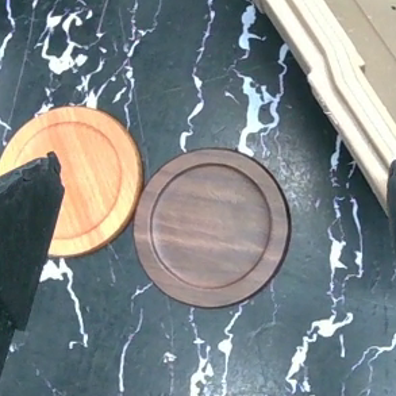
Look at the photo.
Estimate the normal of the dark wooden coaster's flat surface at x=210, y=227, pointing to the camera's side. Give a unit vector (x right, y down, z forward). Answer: (-0.19, -0.09, -0.98)
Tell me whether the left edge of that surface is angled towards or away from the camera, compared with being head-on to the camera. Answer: Away
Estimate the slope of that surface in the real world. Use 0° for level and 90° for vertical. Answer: 1°
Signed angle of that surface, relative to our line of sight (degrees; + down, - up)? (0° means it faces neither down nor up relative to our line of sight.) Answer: -3
